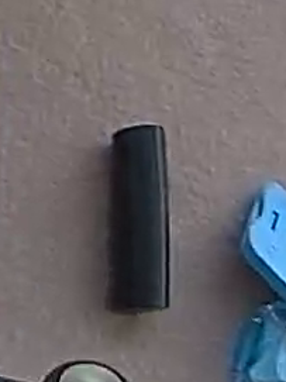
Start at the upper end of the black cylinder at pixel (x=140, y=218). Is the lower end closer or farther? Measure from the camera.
Closer
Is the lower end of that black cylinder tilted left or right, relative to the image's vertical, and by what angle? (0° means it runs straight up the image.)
Right by 1°
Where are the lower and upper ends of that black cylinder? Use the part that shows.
(x=139, y=312) and (x=137, y=124)
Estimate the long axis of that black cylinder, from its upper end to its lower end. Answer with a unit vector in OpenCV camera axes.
[0.07, 0.98, -0.17]
